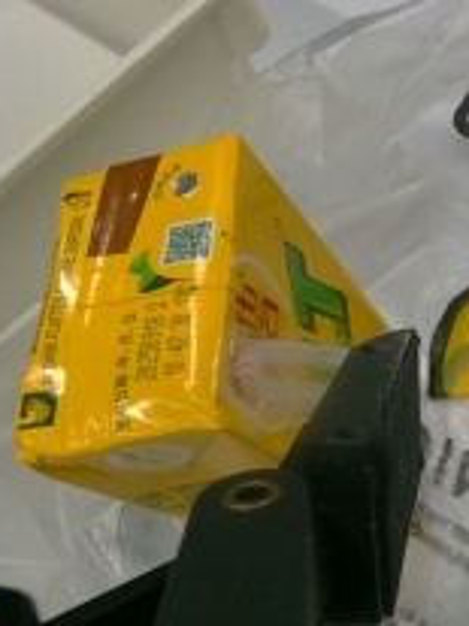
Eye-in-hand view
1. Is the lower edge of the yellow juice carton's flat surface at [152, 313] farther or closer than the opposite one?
Closer.
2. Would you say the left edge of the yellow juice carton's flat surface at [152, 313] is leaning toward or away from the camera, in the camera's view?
Away from the camera.
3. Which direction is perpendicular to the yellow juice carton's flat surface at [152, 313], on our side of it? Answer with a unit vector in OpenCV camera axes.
[-0.48, -0.46, -0.74]
